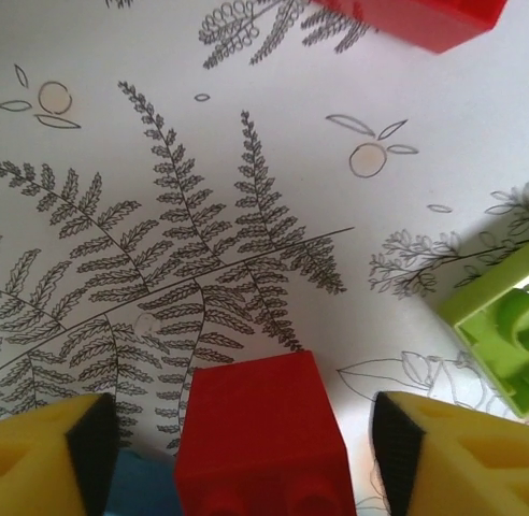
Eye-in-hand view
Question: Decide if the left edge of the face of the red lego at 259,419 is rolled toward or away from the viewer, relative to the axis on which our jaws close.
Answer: away from the viewer

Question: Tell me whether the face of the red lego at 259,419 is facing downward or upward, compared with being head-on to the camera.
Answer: upward

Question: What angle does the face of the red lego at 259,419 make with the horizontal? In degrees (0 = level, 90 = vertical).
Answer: 90 deg

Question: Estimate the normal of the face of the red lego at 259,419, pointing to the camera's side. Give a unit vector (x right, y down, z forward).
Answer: (-0.14, -0.96, -0.25)

